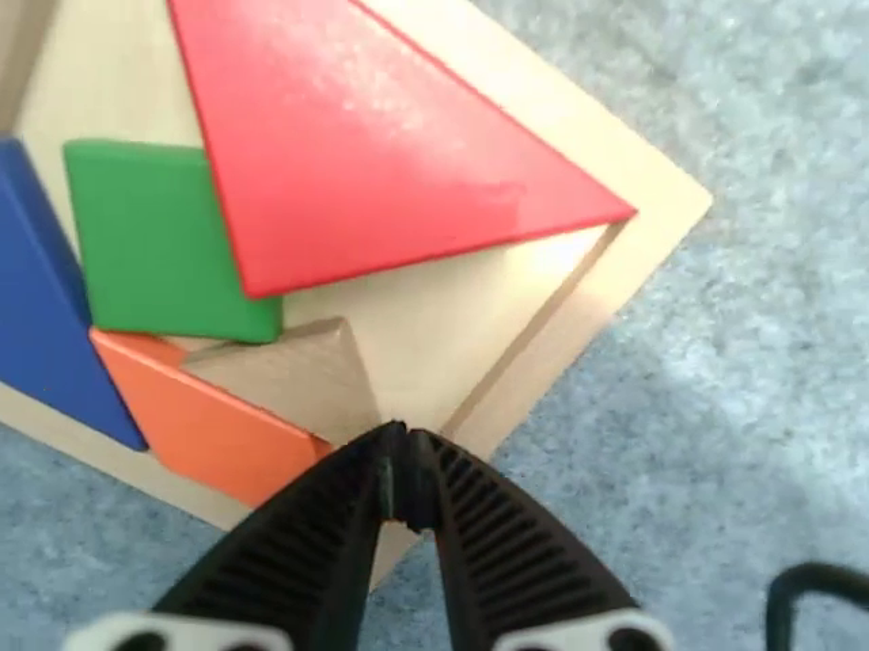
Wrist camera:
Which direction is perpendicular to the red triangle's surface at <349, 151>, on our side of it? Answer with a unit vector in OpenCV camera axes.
[0.04, 0.30, -0.95]
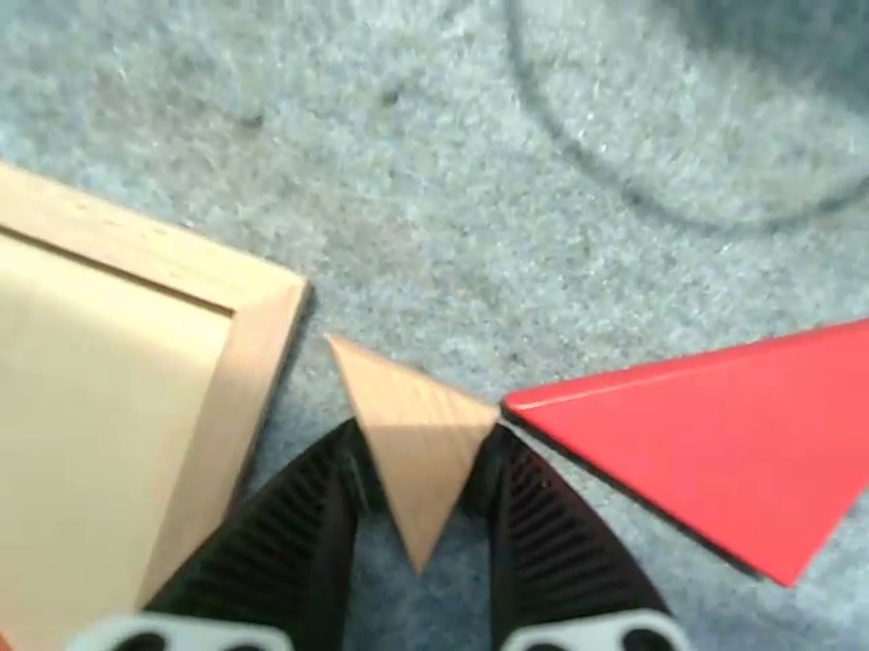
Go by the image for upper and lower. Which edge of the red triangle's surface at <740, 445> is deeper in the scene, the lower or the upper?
lower
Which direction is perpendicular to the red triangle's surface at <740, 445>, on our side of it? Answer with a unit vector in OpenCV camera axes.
[0.03, 0.13, -0.99]
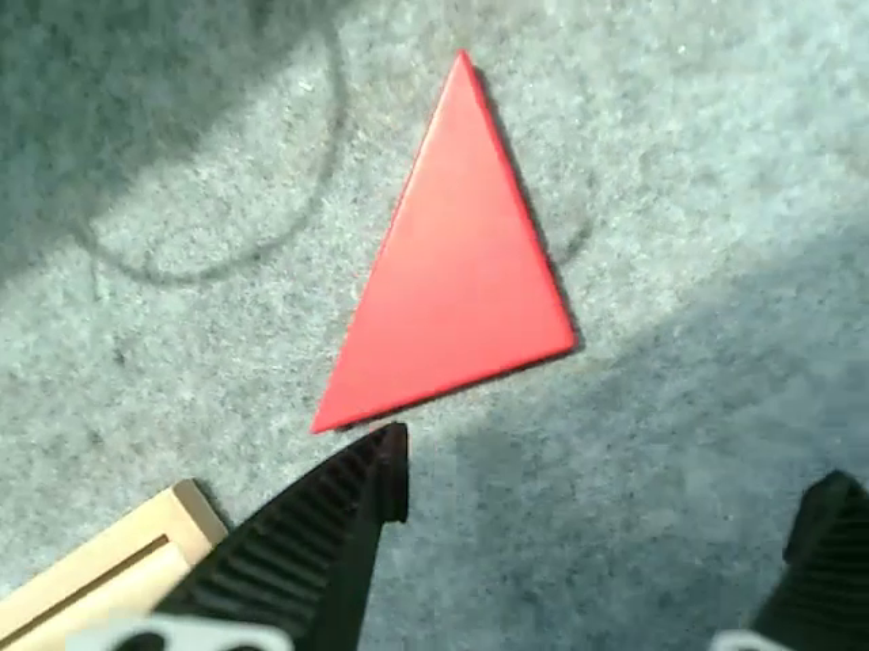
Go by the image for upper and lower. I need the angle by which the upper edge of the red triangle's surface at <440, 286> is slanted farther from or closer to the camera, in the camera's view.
5 degrees closer
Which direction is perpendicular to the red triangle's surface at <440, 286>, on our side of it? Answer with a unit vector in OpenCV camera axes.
[-0.21, 0.15, -0.97]
